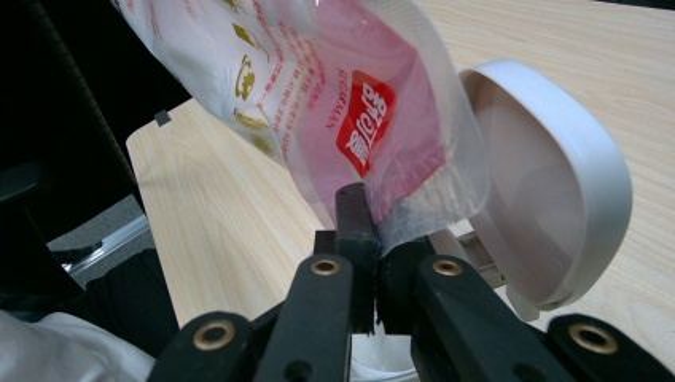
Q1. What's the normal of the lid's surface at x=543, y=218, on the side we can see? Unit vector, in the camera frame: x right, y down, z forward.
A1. (-0.97, 0.22, 0.08)

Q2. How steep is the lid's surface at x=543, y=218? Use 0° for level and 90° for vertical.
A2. 86 degrees

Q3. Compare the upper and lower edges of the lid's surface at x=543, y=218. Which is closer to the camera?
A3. the upper edge

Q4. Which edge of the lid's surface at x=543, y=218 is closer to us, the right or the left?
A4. the right edge

